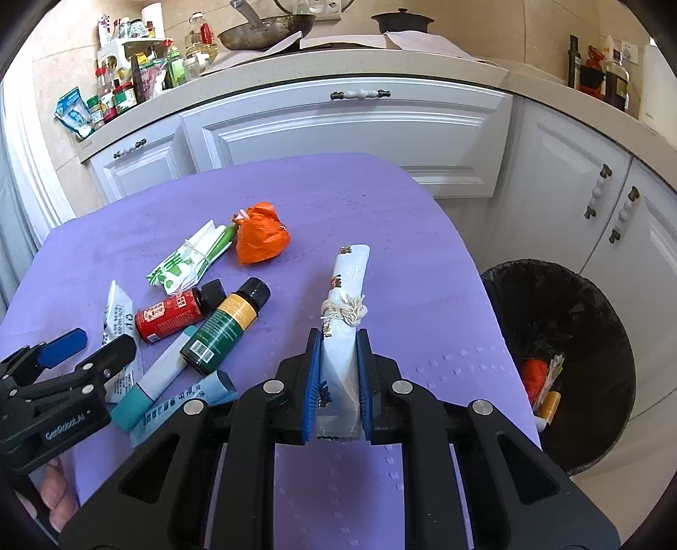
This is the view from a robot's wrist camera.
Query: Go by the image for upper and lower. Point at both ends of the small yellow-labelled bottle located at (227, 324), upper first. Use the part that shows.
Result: (264, 282) and (192, 366)
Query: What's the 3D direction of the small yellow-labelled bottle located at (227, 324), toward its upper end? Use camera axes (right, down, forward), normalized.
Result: (0.42, -0.62, 0.67)
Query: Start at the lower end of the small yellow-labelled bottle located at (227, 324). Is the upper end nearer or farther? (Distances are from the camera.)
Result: farther
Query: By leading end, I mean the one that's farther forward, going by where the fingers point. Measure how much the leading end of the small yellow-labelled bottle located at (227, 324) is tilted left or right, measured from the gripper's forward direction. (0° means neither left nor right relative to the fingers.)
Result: 27° right
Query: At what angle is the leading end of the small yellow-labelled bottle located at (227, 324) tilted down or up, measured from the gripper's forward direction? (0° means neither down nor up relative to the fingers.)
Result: 28° up
